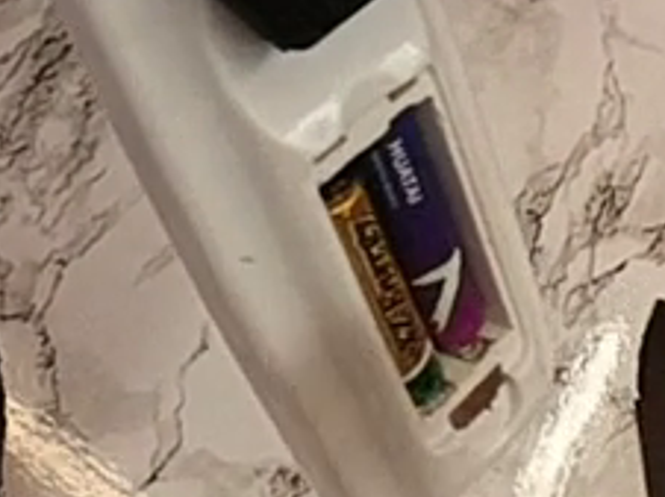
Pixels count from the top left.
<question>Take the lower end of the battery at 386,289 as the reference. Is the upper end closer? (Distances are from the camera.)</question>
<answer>yes</answer>
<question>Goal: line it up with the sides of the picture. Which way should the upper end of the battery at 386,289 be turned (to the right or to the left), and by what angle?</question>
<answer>turn it 23° right</answer>
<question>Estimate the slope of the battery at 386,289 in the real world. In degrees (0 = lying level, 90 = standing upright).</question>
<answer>44°</answer>
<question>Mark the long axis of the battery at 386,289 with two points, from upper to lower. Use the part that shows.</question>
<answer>337,175 and 435,404</answer>
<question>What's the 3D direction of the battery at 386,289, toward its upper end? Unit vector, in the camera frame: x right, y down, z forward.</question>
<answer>x=-0.33, y=-0.76, z=-0.57</answer>
